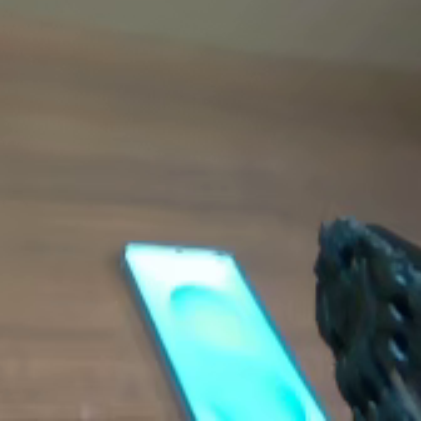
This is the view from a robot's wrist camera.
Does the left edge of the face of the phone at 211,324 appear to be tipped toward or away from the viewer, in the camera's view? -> Toward.
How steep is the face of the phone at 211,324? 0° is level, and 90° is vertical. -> 2 degrees.
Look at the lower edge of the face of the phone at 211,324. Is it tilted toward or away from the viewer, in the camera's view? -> Toward.
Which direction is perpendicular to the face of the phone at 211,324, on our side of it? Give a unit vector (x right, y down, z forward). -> (0.36, -0.76, -0.55)
